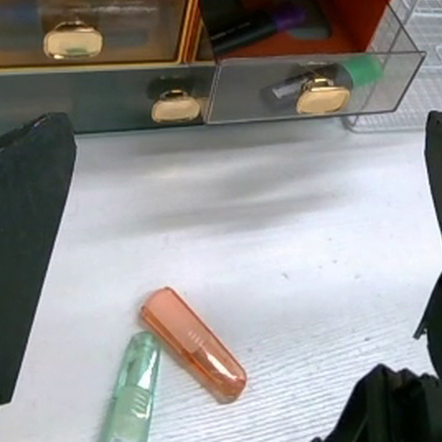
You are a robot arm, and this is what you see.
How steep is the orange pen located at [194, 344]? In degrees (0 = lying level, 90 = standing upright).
5 degrees.
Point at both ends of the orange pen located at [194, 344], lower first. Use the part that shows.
[240, 394] and [150, 296]
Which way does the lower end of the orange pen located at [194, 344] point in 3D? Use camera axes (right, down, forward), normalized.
[0.70, 0.69, -0.20]
